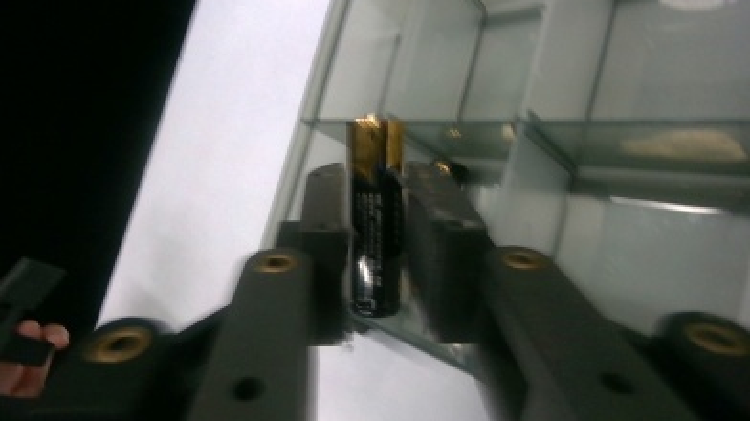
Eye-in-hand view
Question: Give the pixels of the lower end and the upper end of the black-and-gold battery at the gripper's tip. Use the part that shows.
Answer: [376, 316] and [374, 115]

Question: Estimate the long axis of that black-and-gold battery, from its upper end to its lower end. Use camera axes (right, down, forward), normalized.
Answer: (0.01, 0.98, 0.18)

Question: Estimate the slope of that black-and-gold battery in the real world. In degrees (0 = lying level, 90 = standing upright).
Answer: 21°

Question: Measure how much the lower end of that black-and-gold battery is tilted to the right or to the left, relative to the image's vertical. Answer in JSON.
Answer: {"direction": "right", "degrees": 1}

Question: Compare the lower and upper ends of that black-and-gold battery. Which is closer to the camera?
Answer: upper

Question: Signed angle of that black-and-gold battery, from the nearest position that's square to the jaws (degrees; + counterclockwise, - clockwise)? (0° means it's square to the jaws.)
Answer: 2

